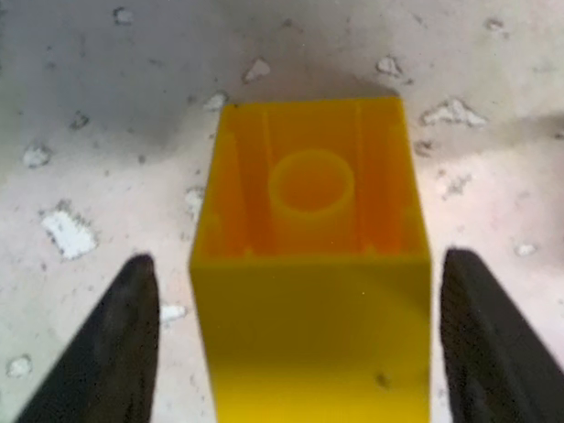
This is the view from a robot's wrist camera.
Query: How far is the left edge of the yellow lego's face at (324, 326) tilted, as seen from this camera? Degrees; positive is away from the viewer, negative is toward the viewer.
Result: 1
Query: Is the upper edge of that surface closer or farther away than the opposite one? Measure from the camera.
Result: closer
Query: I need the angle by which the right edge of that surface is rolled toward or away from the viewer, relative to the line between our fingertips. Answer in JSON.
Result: {"direction": "toward", "degrees": 3}
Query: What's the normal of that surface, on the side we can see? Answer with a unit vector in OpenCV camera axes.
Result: [-0.07, 0.69, -0.72]
